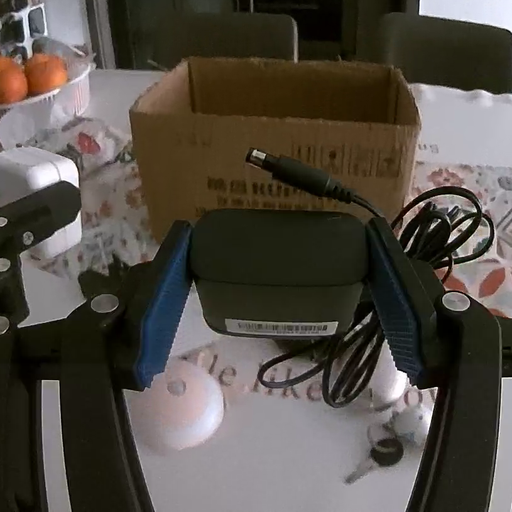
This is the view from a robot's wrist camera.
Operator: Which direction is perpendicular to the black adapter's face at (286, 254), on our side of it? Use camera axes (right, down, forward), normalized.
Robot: x=-0.03, y=-0.41, z=-0.91
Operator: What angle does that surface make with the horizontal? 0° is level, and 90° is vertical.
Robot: 19 degrees
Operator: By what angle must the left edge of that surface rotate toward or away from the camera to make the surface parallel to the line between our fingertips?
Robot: turn it away from the camera by 1 degree
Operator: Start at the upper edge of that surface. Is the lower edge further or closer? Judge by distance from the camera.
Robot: closer
